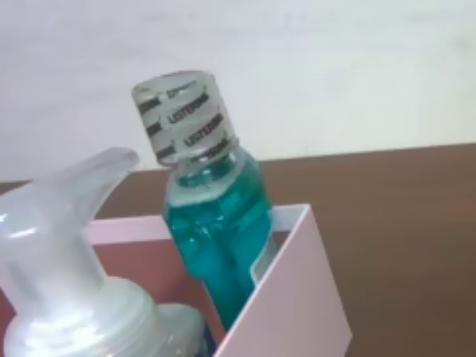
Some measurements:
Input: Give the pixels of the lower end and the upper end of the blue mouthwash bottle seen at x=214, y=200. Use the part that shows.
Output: x=249, y=321 and x=177, y=72
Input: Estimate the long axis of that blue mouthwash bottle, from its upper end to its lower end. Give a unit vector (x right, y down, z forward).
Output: x=0.23, y=0.97, z=0.10
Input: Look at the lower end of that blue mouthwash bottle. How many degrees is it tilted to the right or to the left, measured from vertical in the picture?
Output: 16° right
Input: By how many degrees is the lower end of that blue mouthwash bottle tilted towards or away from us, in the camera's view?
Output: 7° away
